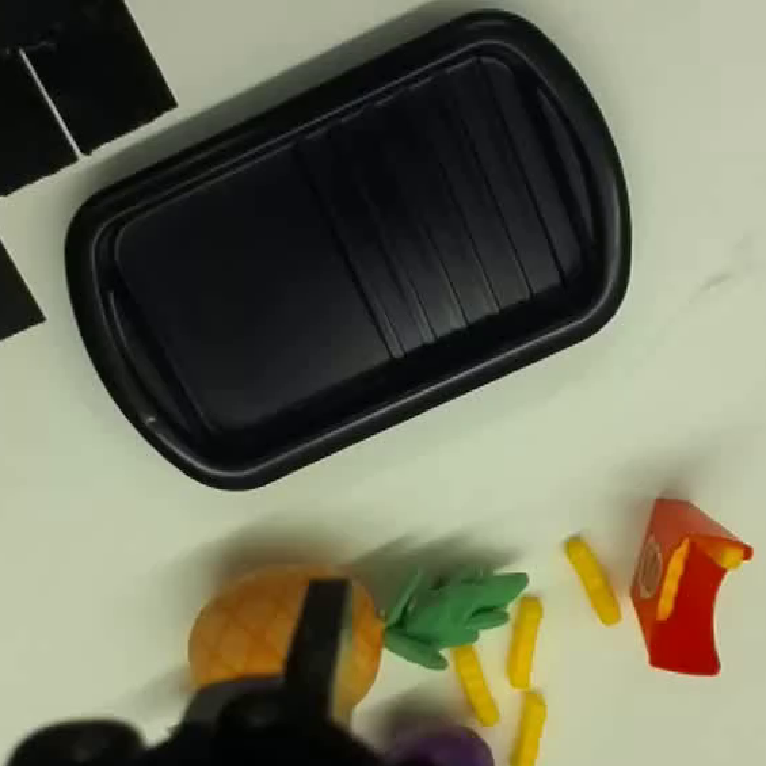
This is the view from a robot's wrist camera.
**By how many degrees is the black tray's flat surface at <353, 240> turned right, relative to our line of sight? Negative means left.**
1

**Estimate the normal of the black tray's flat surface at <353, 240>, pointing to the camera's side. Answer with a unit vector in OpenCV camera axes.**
x=0.05, y=0.27, z=-0.96

